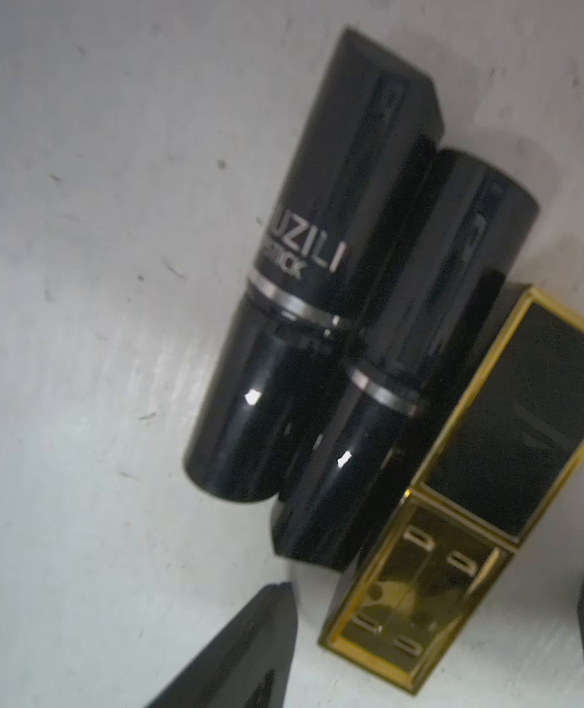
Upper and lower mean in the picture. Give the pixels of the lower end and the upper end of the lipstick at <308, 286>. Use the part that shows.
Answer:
<223, 498> and <402, 57>
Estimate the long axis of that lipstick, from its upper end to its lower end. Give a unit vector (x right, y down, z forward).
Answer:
[-0.37, 0.87, 0.31]
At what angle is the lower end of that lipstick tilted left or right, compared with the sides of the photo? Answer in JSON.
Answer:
{"direction": "left", "degrees": 22}
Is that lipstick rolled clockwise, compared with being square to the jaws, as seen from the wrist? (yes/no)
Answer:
Yes.
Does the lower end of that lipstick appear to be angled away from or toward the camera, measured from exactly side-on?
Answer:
Away.
